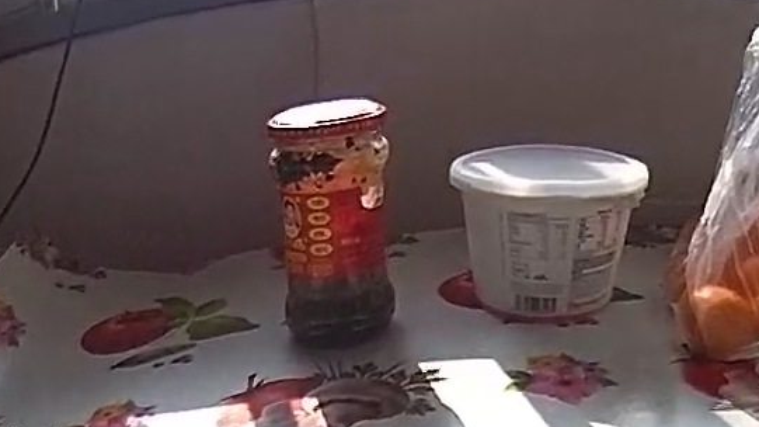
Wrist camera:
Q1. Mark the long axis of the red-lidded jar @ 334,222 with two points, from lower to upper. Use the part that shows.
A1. 340,344 and 331,99

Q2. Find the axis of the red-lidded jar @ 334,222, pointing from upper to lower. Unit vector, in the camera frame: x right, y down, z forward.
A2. [0.04, 0.96, 0.29]

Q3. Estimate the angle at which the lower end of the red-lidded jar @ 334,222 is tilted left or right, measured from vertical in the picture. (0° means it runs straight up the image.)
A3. Right by 2 degrees

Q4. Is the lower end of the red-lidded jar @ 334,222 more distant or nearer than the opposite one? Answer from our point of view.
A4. More distant

